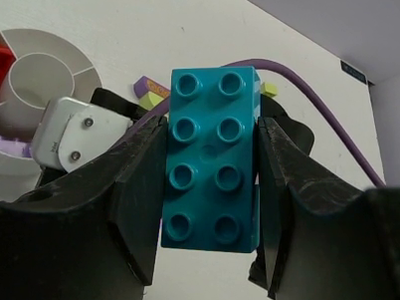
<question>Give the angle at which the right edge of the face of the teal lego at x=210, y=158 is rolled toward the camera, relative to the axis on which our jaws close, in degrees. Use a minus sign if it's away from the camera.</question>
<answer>8</answer>
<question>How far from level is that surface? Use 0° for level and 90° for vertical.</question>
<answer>48°.</answer>
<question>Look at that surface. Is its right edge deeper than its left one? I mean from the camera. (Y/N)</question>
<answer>N</answer>
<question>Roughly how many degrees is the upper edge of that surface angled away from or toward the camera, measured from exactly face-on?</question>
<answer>8° away.</answer>
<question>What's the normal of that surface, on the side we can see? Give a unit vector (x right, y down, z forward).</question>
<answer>x=-0.22, y=-0.15, z=-0.96</answer>
